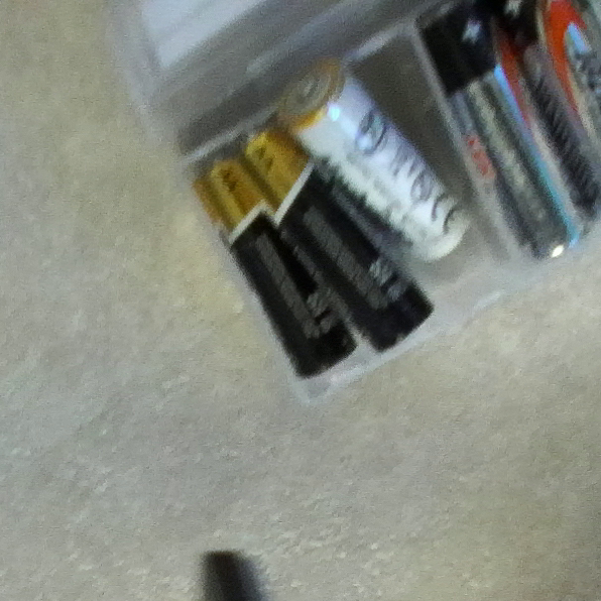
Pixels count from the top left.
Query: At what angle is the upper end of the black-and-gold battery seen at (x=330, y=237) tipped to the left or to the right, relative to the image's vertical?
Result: 37 degrees to the left.
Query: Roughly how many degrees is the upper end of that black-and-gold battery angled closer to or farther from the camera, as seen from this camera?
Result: 4 degrees closer to the camera.
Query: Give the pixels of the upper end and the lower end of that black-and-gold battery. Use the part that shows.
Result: (x=253, y=135) and (x=406, y=336)
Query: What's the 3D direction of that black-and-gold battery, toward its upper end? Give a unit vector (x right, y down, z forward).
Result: x=-0.62, y=-0.78, z=-0.10
